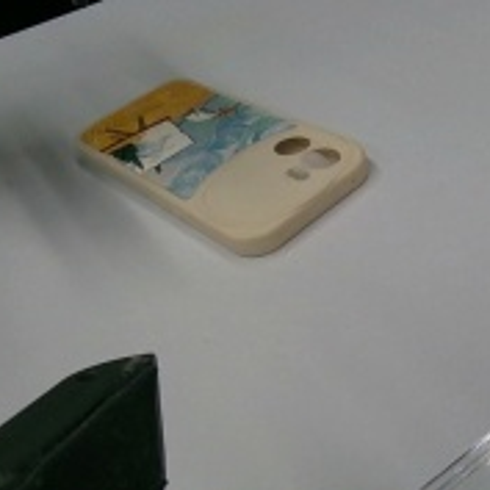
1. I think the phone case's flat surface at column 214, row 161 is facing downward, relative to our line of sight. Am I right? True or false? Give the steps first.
Normal (right, down, forward): [-0.31, -0.68, -0.67]
Result: false
